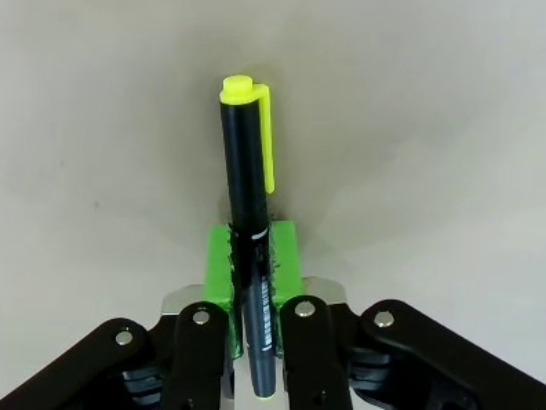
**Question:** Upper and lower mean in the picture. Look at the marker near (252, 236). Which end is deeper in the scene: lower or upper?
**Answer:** Lower.

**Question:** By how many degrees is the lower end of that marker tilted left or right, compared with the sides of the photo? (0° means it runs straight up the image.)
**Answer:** Right by 4 degrees.

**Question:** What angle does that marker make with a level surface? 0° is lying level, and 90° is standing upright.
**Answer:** 15 degrees.

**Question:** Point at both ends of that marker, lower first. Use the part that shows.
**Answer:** (261, 397) and (241, 75)

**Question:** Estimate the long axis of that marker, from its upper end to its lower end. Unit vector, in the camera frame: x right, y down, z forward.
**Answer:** (0.05, 0.94, 0.33)

